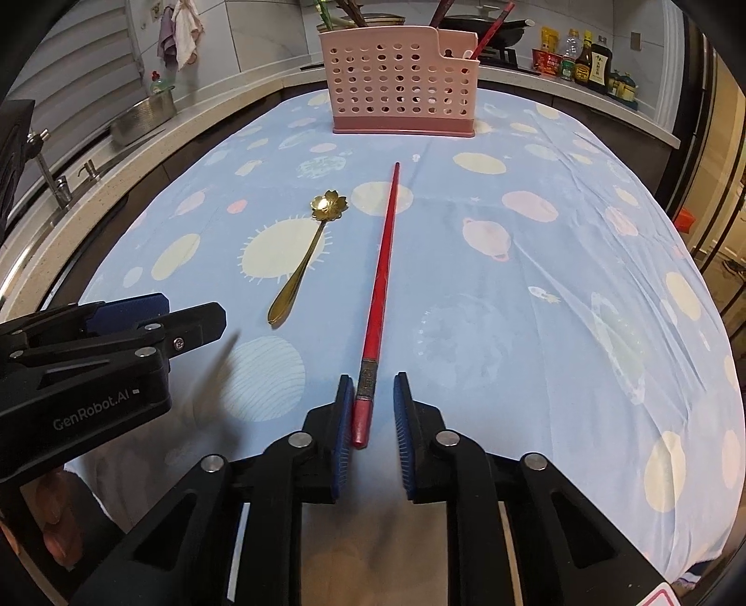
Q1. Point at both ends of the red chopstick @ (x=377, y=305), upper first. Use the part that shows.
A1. (x=397, y=162) and (x=357, y=448)

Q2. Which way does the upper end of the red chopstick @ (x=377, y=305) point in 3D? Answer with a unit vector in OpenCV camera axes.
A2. (0.12, -0.78, 0.61)

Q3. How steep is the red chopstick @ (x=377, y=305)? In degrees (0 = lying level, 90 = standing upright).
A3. 1 degree.

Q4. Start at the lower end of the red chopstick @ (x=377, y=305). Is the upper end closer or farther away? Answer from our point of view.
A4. Farther away.

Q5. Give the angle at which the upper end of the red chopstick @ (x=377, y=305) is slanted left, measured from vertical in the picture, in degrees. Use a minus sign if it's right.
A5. -8

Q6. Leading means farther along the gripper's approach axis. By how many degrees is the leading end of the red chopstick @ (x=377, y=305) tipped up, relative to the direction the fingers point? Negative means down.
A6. 39

